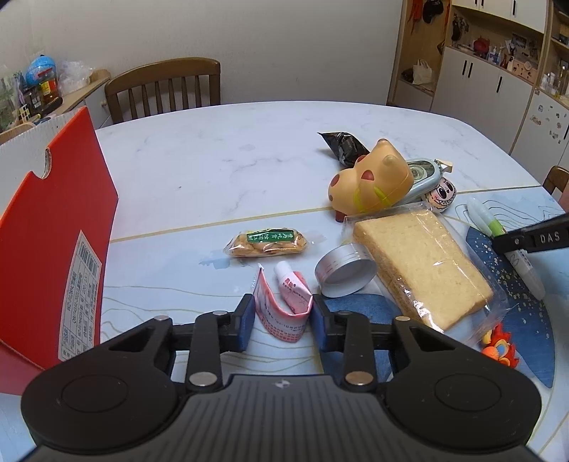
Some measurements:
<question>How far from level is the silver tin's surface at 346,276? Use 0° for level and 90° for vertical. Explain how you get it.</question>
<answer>Normal (right, down, forward): x=0.31, y=0.61, z=-0.73
Up: x=0.04, y=-0.70, z=-0.71
Result: 84°</answer>
